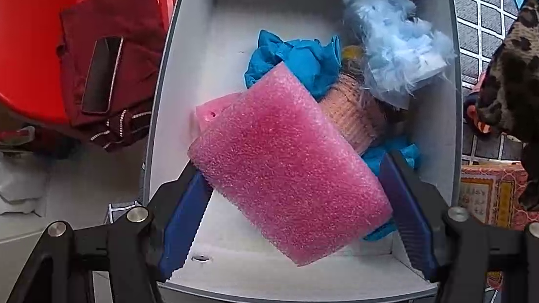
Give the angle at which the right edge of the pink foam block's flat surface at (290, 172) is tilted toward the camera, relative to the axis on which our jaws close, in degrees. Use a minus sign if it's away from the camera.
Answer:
5
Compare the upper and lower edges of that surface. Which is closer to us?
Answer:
Upper
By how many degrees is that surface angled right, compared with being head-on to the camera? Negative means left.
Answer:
-6
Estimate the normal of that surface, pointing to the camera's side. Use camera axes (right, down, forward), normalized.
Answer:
x=-0.16, y=0.37, z=-0.91
